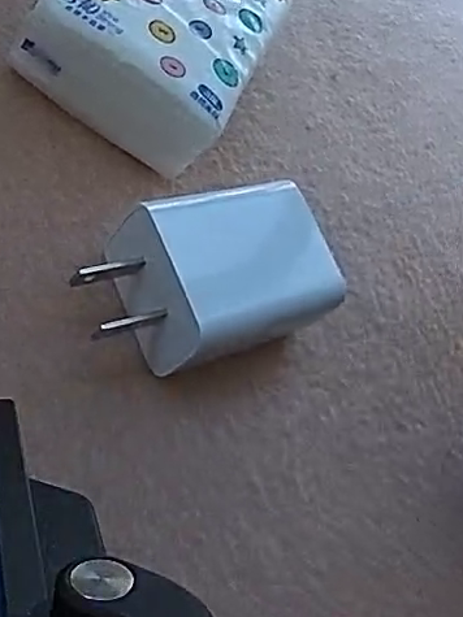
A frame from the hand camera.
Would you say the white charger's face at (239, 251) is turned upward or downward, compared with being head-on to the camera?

Up

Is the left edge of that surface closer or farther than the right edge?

Closer

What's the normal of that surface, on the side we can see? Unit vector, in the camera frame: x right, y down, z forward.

(0.49, -0.44, -0.75)

